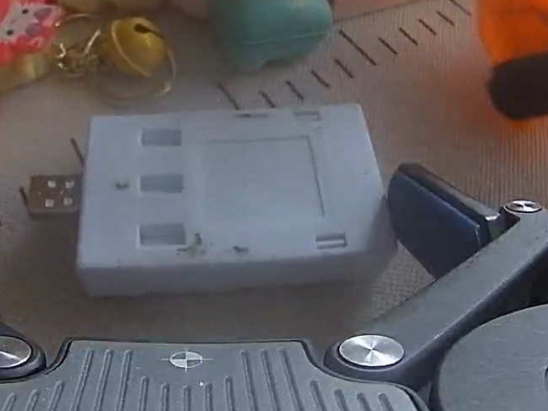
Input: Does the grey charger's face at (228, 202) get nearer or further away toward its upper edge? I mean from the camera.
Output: further away
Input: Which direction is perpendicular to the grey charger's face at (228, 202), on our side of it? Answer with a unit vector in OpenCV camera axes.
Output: [0.02, -0.53, -0.85]
